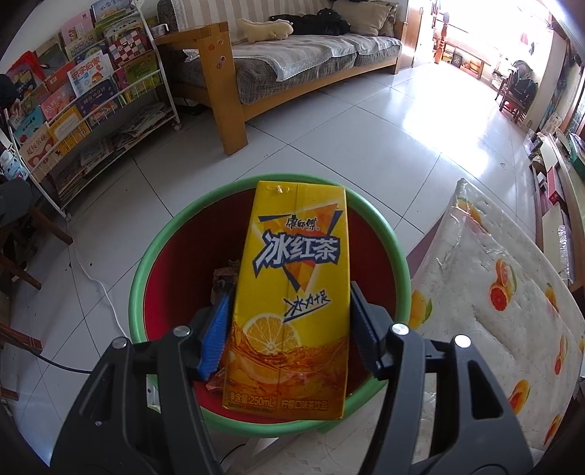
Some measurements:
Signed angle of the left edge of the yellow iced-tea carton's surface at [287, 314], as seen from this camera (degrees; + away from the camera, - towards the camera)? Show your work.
Normal (right, down, forward): (0.00, -0.44, -0.90)
Result: 1
